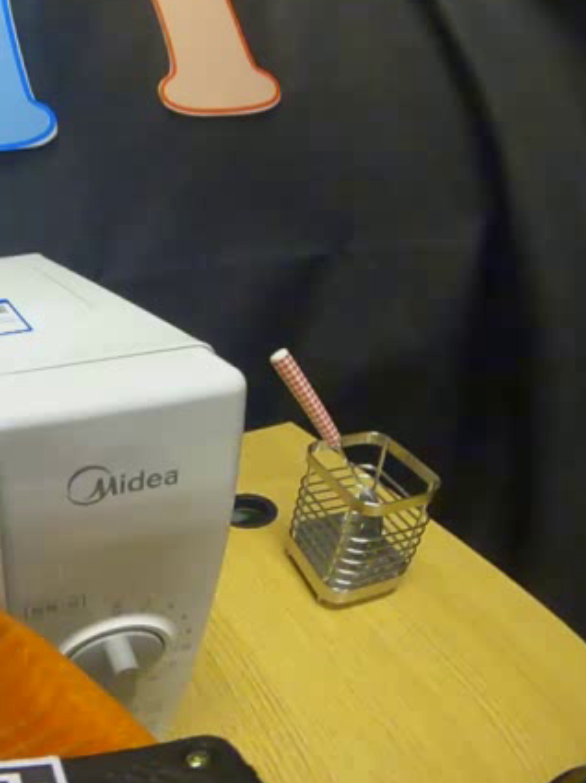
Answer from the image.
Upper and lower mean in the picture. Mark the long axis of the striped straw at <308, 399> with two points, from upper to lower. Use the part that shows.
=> <275, 351> and <338, 448>
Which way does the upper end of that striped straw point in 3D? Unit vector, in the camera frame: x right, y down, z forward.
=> x=-0.50, y=-0.80, z=-0.33
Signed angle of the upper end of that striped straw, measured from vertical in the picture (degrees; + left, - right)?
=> 33
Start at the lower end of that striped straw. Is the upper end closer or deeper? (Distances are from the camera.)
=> closer
